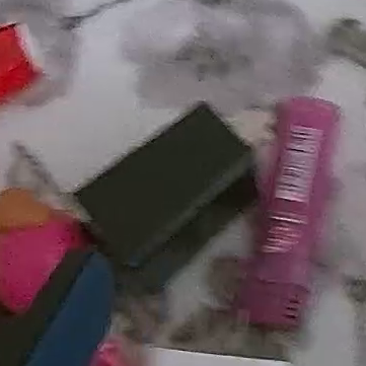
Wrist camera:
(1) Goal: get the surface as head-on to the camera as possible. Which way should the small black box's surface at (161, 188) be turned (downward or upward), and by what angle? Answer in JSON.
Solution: {"turn": "down", "degrees": 22}
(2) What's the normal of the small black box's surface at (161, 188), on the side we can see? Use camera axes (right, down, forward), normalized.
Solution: (-0.07, -0.39, -0.92)
